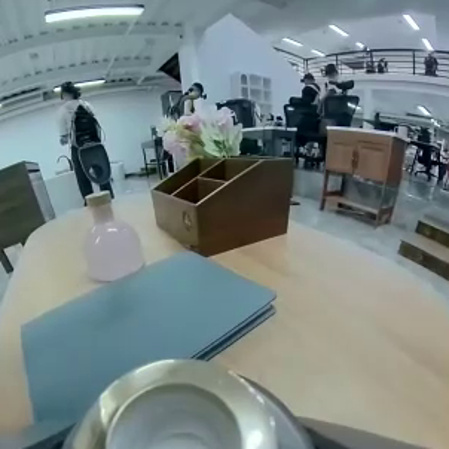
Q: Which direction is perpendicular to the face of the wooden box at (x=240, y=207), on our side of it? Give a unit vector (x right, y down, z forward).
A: (0.54, 0.26, -0.80)
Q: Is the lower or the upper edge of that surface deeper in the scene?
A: lower
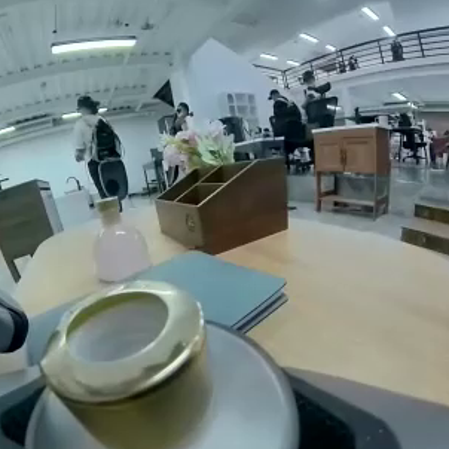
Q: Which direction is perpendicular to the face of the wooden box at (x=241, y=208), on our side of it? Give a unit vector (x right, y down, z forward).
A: (0.56, 0.17, -0.81)
